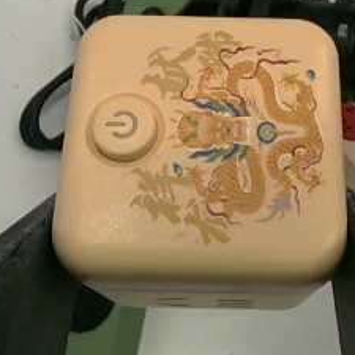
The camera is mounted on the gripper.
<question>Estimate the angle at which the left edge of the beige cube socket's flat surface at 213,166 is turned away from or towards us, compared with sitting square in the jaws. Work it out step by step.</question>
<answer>Normal (right, down, forward): (-0.07, -0.18, -0.98)
Line between the fingertips: (1.00, 0.01, -0.09)
Result: towards by 1 degree</answer>
